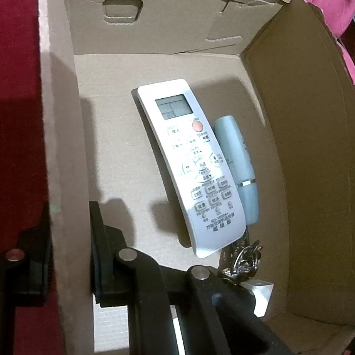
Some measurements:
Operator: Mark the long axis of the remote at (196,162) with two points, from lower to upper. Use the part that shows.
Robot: (224,250) and (156,77)
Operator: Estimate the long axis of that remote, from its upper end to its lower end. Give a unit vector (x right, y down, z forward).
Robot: [0.35, 0.93, -0.13]
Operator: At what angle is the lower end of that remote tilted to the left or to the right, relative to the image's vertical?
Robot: right by 21°
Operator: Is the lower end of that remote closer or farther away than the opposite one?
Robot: closer
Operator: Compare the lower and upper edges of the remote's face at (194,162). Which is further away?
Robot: upper
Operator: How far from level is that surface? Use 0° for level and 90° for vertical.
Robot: 3°
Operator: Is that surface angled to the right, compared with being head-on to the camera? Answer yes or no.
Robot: yes
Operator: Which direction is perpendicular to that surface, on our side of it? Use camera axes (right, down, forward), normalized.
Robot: [0.36, -0.26, -0.90]
